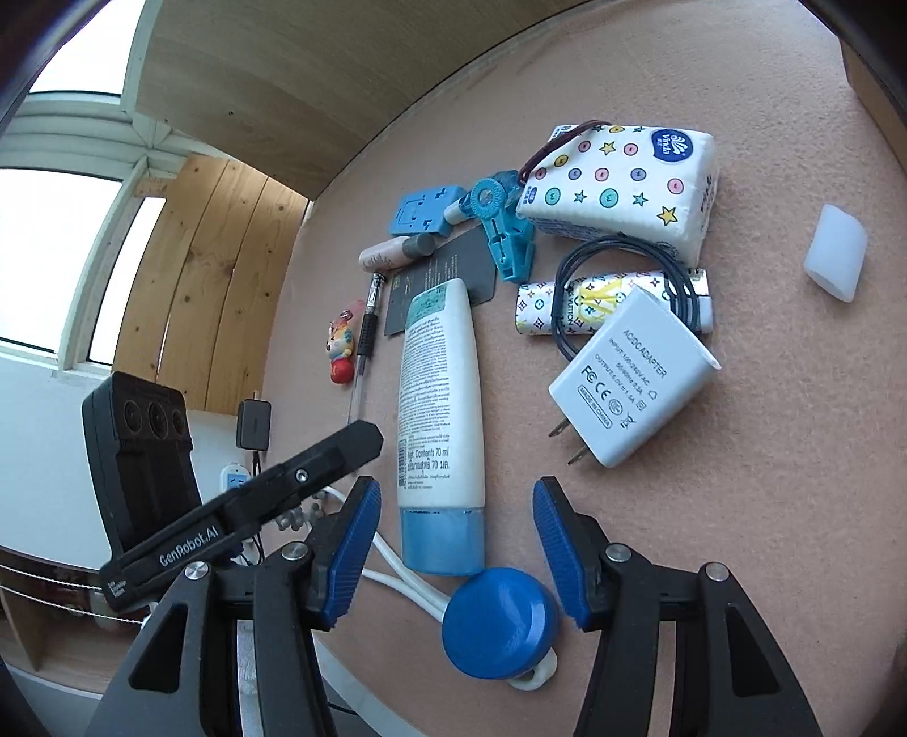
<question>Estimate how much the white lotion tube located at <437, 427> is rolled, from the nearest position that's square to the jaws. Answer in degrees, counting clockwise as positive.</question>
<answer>-3</answer>
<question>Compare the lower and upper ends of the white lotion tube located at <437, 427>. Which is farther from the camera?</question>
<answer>The upper end.</answer>
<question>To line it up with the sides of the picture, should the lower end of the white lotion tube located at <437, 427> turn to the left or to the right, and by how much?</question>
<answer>Turn it 2 degrees to the left.</answer>
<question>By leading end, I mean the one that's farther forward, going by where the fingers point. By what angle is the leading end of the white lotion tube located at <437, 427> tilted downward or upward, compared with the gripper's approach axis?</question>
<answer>57 degrees upward.</answer>
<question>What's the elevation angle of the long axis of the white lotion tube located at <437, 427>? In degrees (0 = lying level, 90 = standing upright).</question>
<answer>3 degrees.</answer>
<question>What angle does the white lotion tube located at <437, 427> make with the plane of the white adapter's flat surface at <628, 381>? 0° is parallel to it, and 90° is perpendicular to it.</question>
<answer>14 degrees.</answer>
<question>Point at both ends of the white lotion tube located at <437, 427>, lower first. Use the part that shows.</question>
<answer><443, 576> and <434, 278></answer>
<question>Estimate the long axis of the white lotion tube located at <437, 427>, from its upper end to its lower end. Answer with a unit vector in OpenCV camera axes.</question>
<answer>x=0.04, y=0.93, z=-0.37</answer>
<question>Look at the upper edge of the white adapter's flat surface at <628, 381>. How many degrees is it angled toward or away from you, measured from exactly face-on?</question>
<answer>2 degrees toward me.</answer>
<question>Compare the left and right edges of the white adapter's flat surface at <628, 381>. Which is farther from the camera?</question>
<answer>The left edge.</answer>
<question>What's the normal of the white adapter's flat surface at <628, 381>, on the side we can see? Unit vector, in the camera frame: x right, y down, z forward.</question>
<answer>x=-0.75, y=0.02, z=-0.66</answer>
